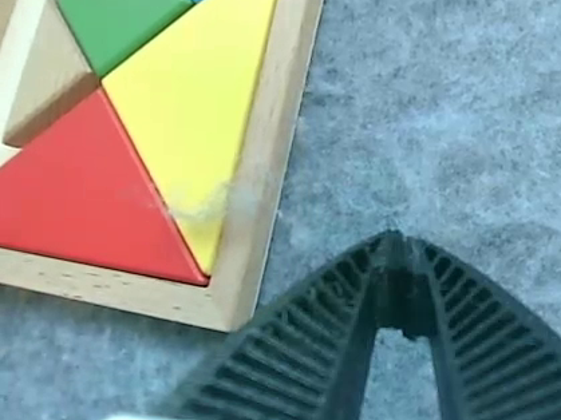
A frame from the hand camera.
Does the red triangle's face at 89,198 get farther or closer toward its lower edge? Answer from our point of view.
Closer

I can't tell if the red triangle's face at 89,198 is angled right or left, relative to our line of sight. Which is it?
Left

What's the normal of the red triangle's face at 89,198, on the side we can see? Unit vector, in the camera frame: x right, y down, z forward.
(-0.46, -0.14, -0.87)

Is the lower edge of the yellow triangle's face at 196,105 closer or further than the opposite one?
Closer

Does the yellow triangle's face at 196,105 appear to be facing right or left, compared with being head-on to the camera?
Left

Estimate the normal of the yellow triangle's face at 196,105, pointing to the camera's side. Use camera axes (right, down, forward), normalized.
(-0.44, -0.15, -0.88)

